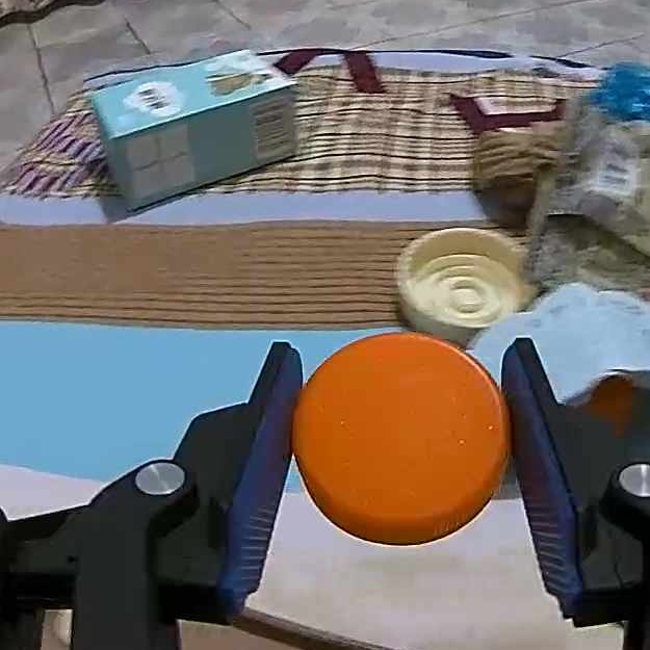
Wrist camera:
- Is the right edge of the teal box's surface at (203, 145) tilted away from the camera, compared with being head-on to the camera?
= yes
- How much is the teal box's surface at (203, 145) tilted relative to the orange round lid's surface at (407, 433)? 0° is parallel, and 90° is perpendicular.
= 74°
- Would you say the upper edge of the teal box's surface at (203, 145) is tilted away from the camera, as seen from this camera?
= no
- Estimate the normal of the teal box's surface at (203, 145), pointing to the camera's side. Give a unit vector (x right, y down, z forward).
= (0.48, 0.55, -0.68)
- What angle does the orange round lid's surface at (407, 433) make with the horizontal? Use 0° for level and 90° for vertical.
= 12°
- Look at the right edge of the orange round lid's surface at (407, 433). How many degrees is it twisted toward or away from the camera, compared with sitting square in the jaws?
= away by 2°
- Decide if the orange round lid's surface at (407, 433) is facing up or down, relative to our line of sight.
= up
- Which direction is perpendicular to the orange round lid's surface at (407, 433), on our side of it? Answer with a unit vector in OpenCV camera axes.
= (-0.05, -0.52, -0.85)
